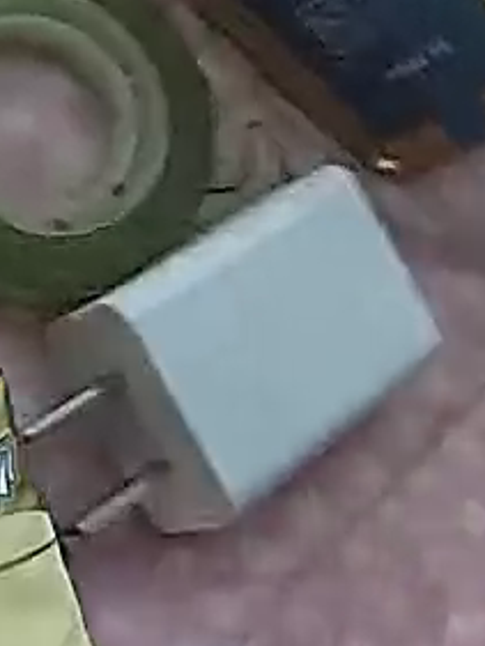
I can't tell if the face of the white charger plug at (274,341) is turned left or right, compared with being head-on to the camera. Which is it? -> right
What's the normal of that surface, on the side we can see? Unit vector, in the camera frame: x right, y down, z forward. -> x=0.53, y=-0.21, z=-0.82
